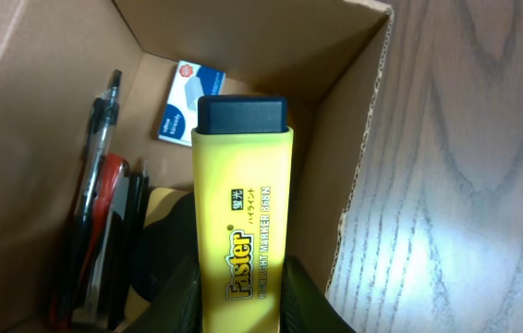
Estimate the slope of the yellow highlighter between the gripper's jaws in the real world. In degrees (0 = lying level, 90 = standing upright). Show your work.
Ends: lower (242,332); upper (240,96)
Axis, upper to lower (right, down, forward): x=-0.01, y=0.96, z=0.28
Up: x=0.09, y=-0.14, z=-0.99
Result: 25°.

